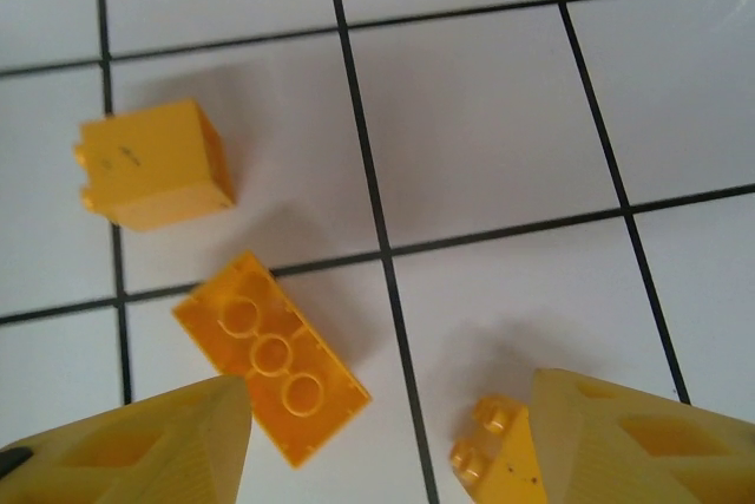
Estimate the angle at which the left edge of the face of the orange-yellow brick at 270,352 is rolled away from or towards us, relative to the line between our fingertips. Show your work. Normal (right, down, forward): [0.03, -0.14, -0.99]
Line between the fingertips: [1.00, -0.02, -0.01]
Result: towards by 3°
